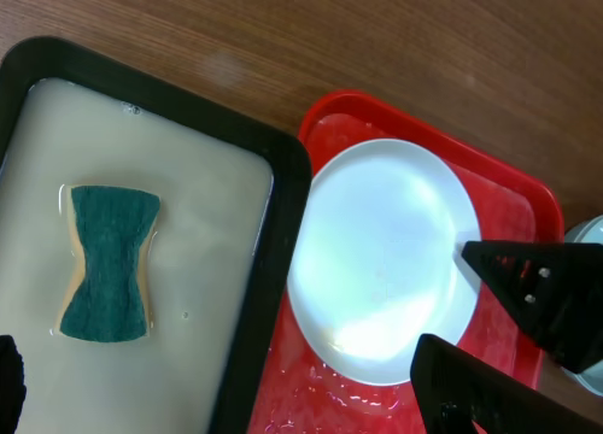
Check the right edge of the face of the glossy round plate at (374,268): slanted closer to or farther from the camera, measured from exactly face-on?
farther
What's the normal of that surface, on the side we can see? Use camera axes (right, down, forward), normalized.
x=0.50, y=-0.01, z=-0.86
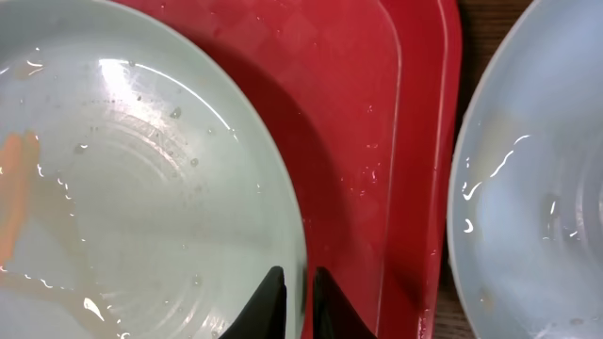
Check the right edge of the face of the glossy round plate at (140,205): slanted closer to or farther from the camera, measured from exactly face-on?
closer
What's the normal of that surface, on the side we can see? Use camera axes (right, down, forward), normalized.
x=-0.14, y=0.10, z=-0.98
